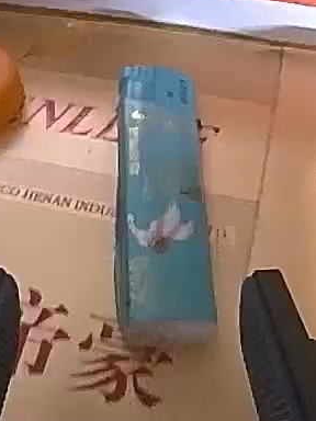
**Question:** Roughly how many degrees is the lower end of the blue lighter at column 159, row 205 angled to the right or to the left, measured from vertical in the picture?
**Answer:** 2° right

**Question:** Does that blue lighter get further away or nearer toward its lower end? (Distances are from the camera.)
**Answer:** Nearer

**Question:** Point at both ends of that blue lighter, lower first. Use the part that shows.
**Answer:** column 163, row 345 and column 154, row 65

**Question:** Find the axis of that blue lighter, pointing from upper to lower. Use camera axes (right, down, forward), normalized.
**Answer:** x=0.03, y=0.84, z=-0.54

